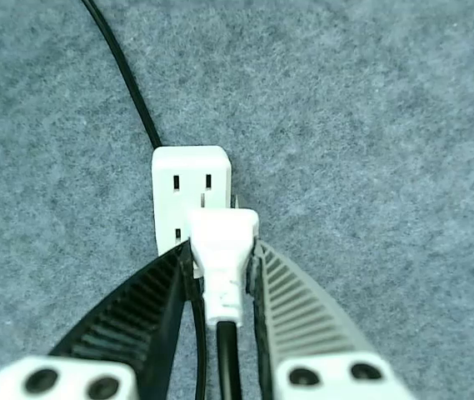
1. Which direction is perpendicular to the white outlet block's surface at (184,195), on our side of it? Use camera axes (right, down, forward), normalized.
(0.03, 0.38, -0.92)
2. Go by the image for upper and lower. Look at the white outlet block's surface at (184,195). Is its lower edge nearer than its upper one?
no
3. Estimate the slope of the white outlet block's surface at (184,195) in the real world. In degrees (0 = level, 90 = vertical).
7 deg
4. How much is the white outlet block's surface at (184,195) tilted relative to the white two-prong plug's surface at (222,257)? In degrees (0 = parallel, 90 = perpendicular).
55 deg
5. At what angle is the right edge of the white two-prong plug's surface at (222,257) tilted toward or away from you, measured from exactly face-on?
0 deg
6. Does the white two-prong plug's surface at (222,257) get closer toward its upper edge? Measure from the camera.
no
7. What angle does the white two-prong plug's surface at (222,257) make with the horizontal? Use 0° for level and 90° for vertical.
48 deg
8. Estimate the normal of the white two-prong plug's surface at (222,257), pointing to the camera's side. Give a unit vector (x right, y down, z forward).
(0.02, -0.54, -0.84)
